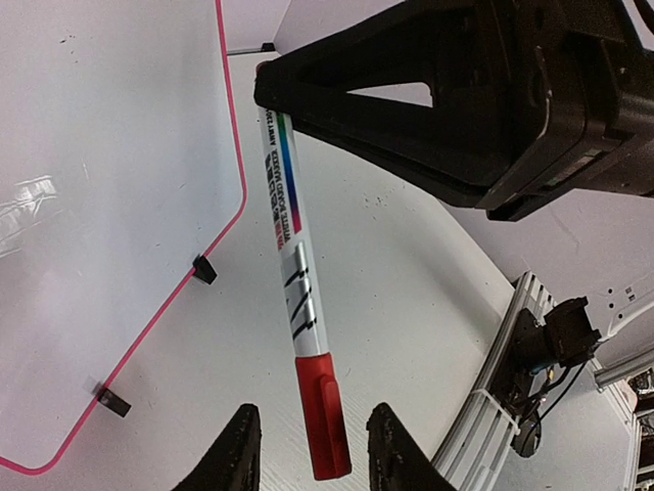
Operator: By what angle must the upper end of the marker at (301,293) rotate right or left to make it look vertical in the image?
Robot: turn it right by 10°
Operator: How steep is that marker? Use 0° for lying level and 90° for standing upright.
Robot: 18°
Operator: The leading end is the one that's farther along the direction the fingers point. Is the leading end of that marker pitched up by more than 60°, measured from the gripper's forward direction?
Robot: no
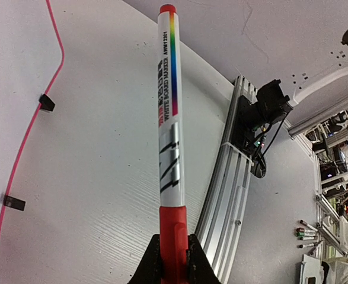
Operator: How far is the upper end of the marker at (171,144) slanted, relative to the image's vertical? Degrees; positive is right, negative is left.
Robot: -2
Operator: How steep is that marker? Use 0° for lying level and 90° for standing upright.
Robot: 12°
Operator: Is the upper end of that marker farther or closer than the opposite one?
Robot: farther
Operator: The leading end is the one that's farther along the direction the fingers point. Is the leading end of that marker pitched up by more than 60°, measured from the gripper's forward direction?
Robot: no
